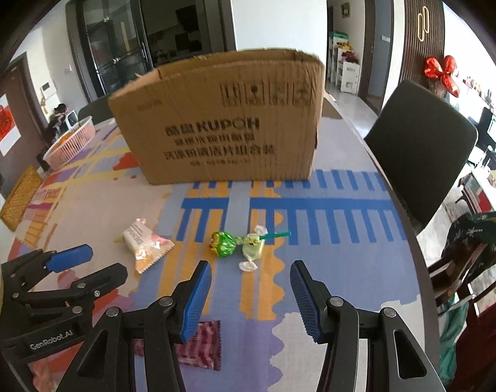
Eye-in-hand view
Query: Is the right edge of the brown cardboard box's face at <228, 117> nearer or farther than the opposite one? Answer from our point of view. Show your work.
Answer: Normal (right, down, forward): [-0.07, 0.78, -0.63]
Result: nearer
